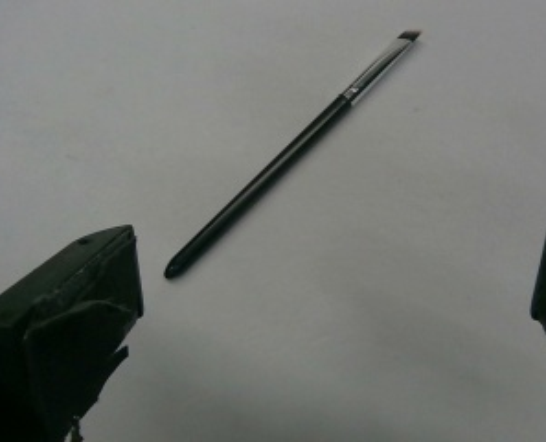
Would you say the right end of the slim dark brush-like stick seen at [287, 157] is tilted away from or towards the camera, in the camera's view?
away from the camera
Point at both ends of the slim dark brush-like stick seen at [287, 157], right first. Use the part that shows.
[417, 29] and [166, 277]
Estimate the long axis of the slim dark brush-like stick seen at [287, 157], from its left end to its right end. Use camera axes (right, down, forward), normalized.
(0.70, -0.71, 0.12)
